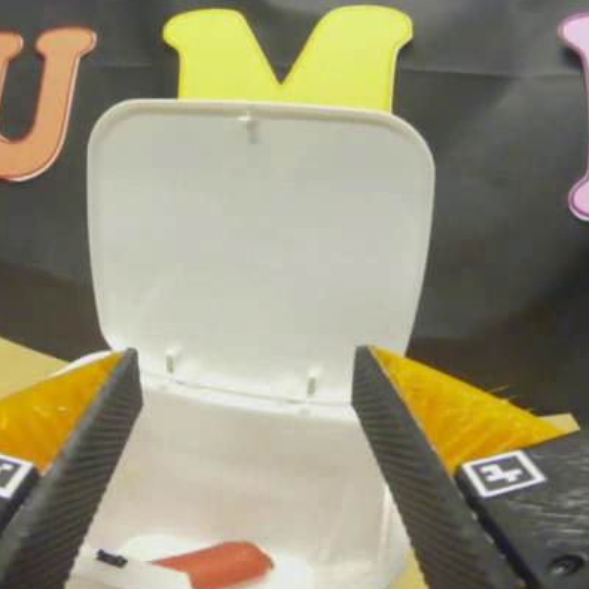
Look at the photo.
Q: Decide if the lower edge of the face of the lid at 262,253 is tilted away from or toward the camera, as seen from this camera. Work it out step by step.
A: Normal (right, down, forward): [-0.14, 0.43, -0.89]
Result: away from the camera
